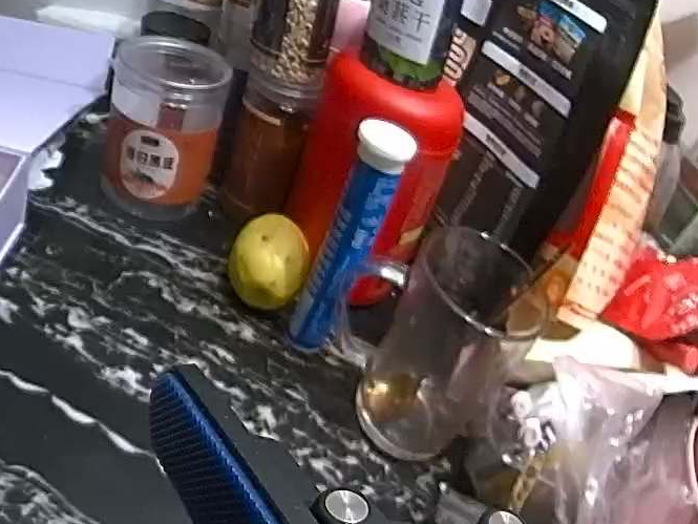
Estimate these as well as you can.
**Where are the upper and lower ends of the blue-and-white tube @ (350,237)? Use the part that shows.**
(394,123) and (298,347)

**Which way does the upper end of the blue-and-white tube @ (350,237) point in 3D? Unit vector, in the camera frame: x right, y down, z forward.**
x=0.37, y=-0.76, z=-0.53

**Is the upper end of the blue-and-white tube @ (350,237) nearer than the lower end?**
Yes

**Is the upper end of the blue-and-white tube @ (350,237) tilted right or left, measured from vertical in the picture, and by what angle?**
23° right

